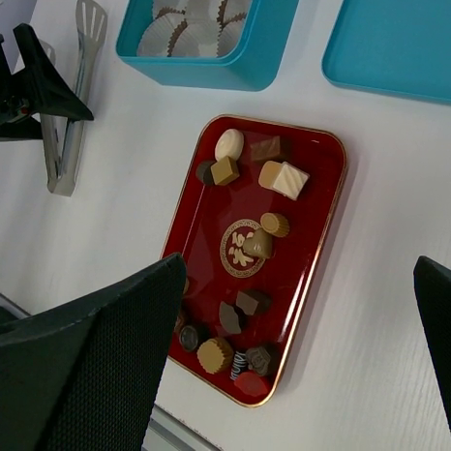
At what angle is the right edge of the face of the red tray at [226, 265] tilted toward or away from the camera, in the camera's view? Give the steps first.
Normal (right, down, forward): [-0.63, -0.15, -0.77]
Result: 39 degrees toward
